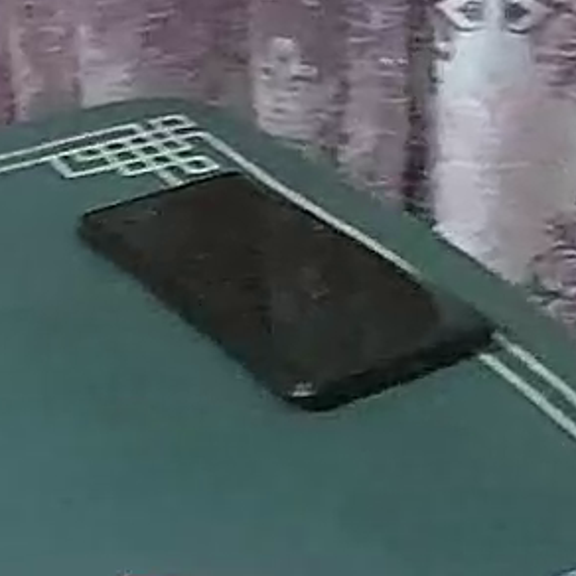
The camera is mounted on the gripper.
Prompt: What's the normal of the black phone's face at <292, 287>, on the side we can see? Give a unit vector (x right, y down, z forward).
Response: (-0.03, -0.89, -0.46)

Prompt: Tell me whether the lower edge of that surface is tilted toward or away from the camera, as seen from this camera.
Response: toward

